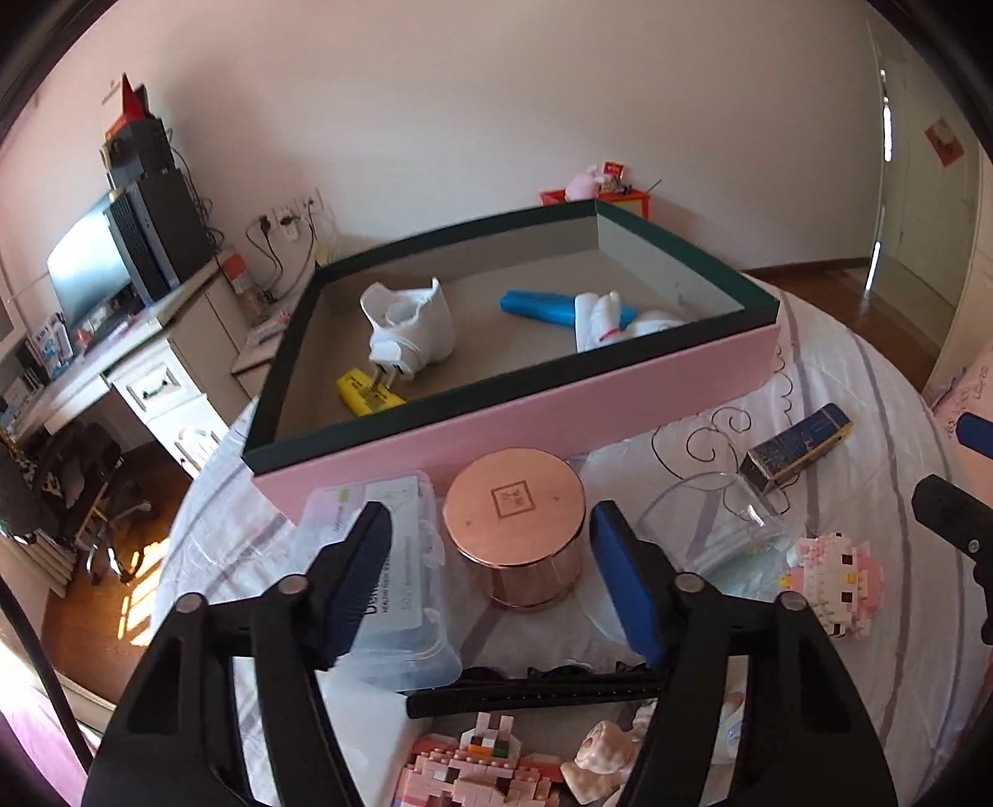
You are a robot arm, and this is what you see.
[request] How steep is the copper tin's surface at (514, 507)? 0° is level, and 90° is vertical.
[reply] 3°
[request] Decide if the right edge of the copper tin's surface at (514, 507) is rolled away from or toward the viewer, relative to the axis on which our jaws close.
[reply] Toward the viewer
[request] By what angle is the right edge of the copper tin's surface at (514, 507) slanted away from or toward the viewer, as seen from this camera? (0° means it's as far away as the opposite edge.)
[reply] 6° toward the viewer
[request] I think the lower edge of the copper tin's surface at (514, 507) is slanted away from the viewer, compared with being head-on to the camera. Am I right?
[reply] No
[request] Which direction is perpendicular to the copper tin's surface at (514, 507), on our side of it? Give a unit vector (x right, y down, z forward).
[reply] x=-0.13, y=-0.68, z=-0.72
